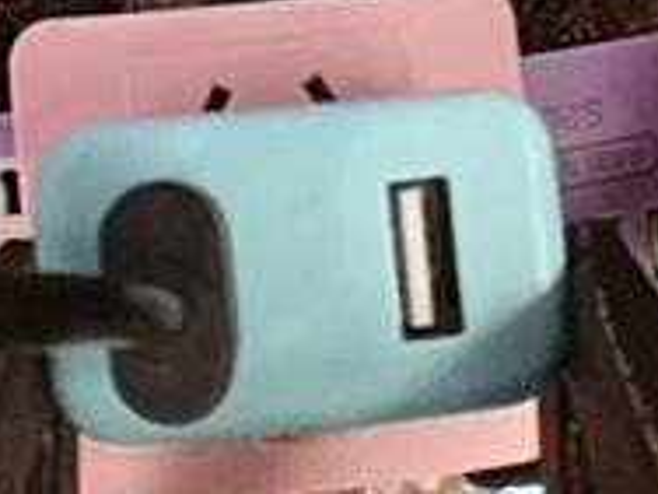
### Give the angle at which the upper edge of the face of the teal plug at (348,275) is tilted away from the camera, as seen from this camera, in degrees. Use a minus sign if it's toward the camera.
-5

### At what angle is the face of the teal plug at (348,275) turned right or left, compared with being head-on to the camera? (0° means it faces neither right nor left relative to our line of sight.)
right by 8 deg

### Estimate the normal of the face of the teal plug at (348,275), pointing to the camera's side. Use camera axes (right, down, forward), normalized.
x=0.13, y=0.06, z=-0.99

